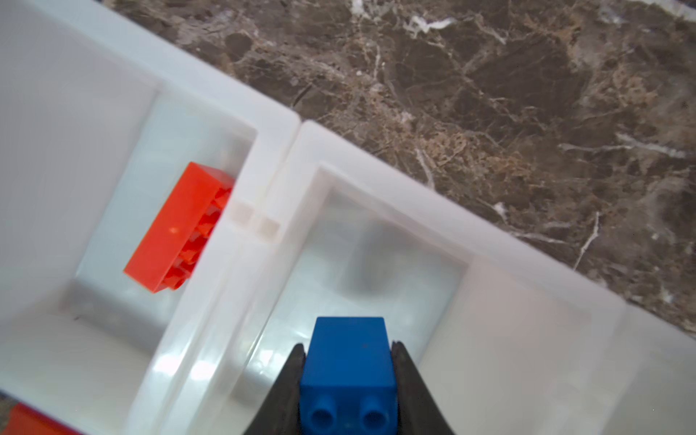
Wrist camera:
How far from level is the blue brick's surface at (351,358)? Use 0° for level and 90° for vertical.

82 degrees

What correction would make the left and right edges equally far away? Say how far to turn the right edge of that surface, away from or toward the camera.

Turn it toward the camera by 1 degree

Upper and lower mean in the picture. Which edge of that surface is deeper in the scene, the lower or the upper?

The upper edge

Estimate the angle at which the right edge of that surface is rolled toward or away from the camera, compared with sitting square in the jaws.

Away from the camera by 1 degree

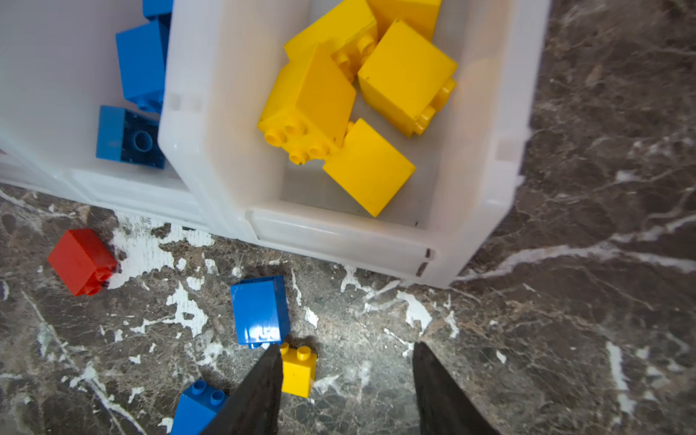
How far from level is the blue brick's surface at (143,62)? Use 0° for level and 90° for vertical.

1 degree

